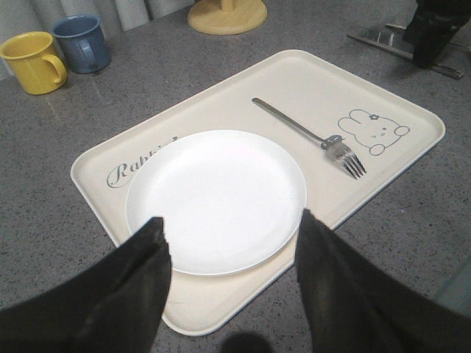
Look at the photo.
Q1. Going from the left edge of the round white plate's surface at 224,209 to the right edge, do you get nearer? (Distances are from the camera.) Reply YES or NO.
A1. YES

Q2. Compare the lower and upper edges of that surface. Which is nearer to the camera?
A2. Lower.

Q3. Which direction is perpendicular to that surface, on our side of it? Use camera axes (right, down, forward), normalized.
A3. (-0.09, -0.64, -0.76)

